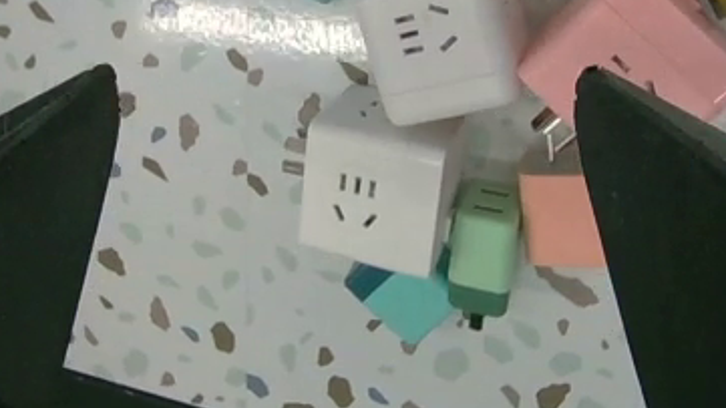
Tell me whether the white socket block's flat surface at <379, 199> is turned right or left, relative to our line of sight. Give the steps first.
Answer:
Normal (right, down, forward): x=-0.30, y=0.42, z=-0.86
Result: Left
